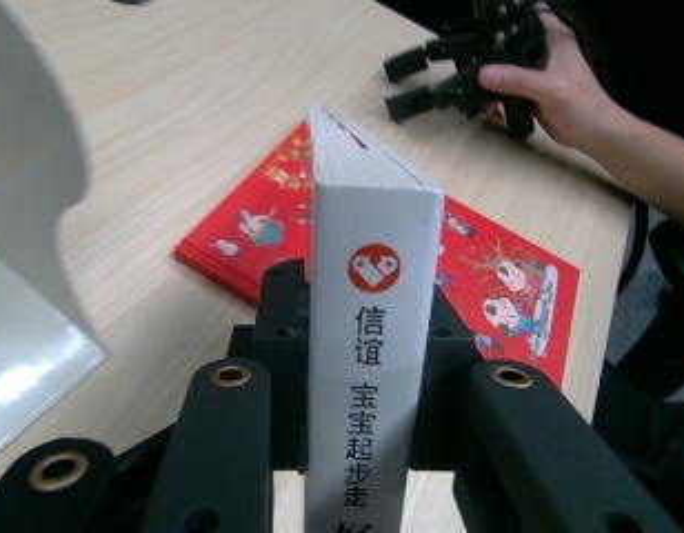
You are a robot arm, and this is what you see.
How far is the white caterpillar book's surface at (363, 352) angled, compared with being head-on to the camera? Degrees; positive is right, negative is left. 7
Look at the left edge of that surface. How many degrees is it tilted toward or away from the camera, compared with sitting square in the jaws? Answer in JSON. {"direction": "away", "degrees": 1}
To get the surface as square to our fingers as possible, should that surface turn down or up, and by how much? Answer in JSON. {"turn": "up", "degrees": 2}
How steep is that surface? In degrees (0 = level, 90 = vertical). 58 degrees
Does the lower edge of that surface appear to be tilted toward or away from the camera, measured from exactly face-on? away
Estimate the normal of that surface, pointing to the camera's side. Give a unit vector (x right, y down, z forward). [0.06, 0.33, -0.94]
